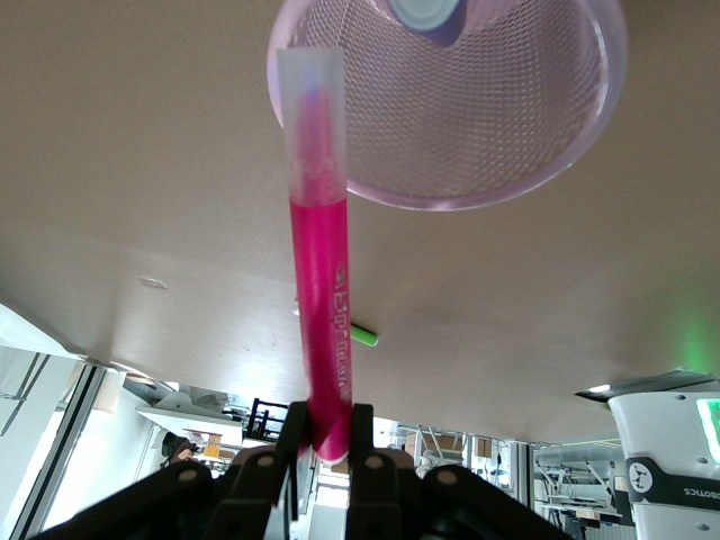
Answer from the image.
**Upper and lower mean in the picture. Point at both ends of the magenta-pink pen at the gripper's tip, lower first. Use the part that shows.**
333,461 and 310,47

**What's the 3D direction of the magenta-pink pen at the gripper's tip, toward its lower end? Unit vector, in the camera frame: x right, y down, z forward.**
x=0.00, y=0.86, z=0.51

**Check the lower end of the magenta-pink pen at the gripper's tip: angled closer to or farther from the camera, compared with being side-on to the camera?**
Farther

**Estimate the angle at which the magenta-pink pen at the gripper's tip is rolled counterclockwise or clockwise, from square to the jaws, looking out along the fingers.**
0 degrees

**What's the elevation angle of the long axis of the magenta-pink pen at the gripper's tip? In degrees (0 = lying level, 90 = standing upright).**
32 degrees

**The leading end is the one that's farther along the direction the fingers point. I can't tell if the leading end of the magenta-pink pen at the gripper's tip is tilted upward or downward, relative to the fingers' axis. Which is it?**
Down

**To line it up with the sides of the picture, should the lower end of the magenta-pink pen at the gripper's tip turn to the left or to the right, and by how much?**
Turn it 3 degrees left

